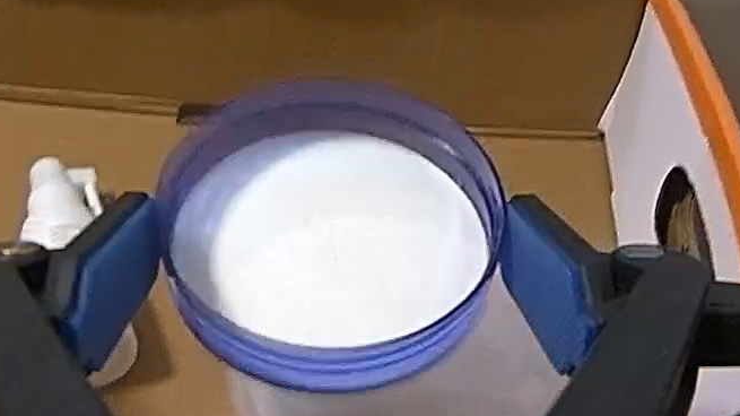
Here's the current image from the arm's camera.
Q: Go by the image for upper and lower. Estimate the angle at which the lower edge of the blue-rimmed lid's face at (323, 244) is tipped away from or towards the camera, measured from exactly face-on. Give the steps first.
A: Normal (right, down, forward): (0.02, -0.54, -0.84)
Result: towards by 30°
